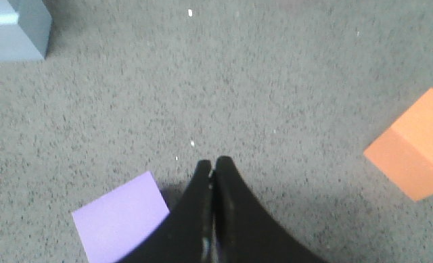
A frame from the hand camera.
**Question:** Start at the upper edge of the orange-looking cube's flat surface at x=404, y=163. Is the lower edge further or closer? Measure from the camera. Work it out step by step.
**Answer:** Normal (right, down, forward): x=-0.78, y=0.57, z=-0.25
Result: further

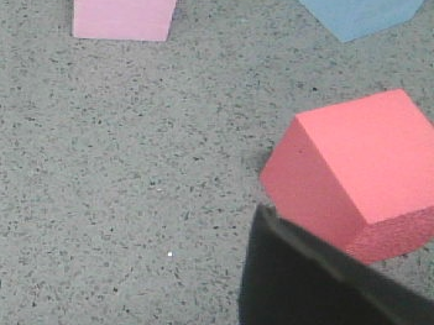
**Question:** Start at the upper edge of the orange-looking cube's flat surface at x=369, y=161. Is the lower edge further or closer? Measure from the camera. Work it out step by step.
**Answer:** Normal (right, down, forward): x=0.22, y=-0.51, z=-0.83
Result: closer

